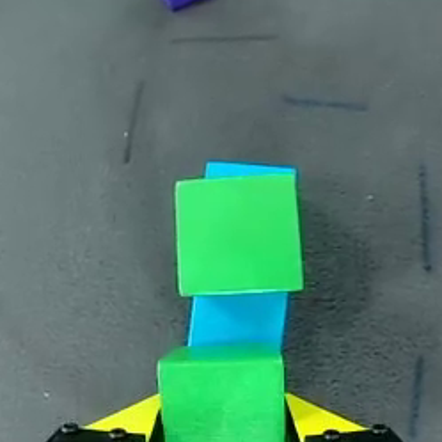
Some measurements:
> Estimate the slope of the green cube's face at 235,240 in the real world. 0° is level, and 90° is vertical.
2 degrees
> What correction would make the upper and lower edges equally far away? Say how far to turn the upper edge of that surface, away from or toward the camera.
turn it 8 degrees toward the camera
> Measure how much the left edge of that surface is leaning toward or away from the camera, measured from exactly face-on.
4 degrees away from the camera
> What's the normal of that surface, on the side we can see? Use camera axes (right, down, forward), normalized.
x=-0.11, y=-0.19, z=-0.98
